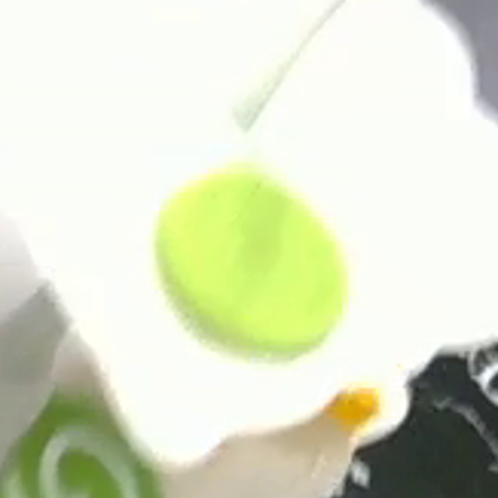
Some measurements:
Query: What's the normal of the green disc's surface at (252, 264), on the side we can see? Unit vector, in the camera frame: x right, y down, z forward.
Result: (0.51, -0.50, -0.70)
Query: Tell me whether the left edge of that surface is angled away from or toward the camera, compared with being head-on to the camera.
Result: toward the camera
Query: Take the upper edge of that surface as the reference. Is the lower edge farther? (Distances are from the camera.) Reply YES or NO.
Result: NO
